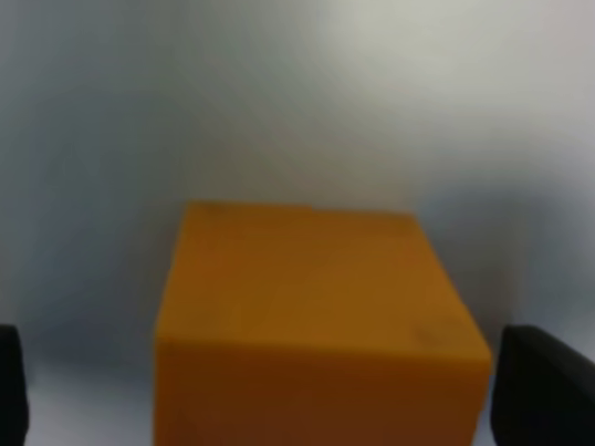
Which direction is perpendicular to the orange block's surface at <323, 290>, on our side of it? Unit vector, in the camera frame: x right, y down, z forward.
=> (0.10, -0.89, -0.44)
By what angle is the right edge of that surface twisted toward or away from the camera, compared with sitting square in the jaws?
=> 4° away
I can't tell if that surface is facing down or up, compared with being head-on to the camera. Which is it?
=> Up
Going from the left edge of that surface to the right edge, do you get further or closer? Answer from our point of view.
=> Further
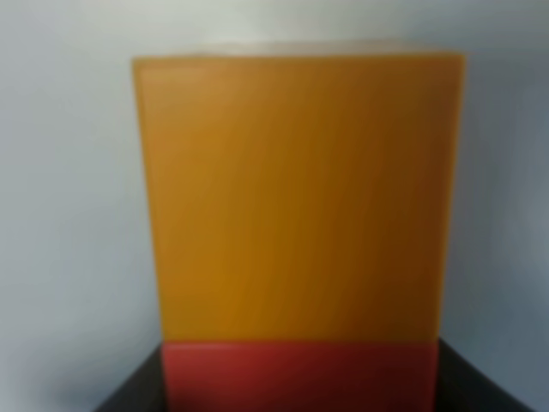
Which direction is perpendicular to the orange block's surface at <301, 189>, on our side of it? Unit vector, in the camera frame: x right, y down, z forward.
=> (-0.02, 0.32, -0.95)
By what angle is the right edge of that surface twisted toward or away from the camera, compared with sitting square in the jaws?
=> 3° toward
